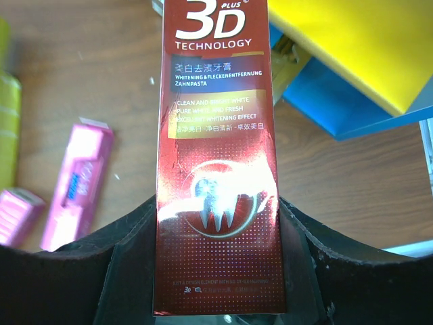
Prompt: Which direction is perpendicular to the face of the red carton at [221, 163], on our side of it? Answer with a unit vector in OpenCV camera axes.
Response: (0.00, -0.24, -0.97)

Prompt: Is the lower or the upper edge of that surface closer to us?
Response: Lower

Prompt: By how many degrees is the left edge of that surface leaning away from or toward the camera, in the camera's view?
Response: 1 degree toward

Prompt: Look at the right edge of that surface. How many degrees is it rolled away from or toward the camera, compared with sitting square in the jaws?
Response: 1 degree away

